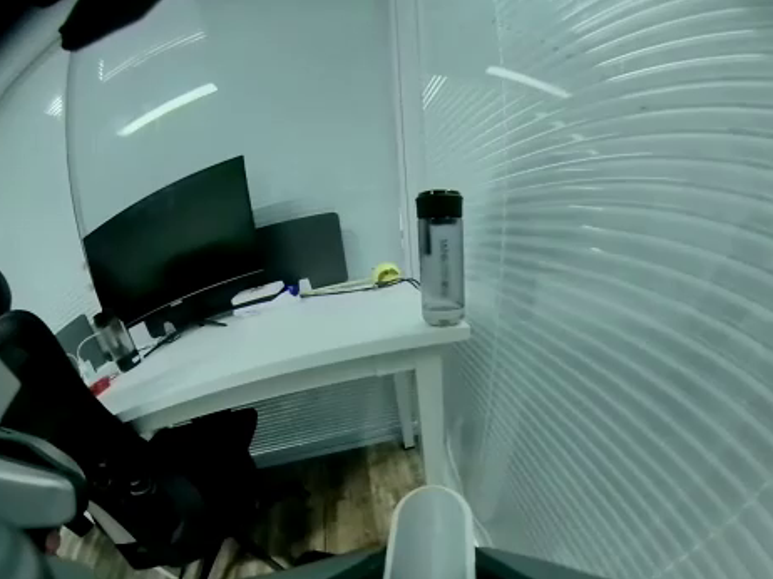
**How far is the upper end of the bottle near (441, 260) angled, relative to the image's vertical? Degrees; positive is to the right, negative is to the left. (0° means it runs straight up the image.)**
-2

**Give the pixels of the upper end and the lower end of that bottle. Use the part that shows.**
(439, 189) and (443, 325)

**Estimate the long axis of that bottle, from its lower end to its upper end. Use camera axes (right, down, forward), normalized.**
(-0.12, -0.97, -0.19)

